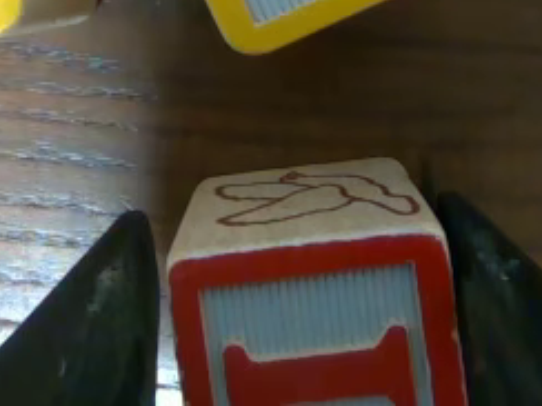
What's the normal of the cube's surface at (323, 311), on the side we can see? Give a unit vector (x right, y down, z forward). [-0.03, 0.23, -0.97]
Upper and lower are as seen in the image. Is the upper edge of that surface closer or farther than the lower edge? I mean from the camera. closer
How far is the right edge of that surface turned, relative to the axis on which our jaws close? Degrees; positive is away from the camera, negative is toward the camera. -1
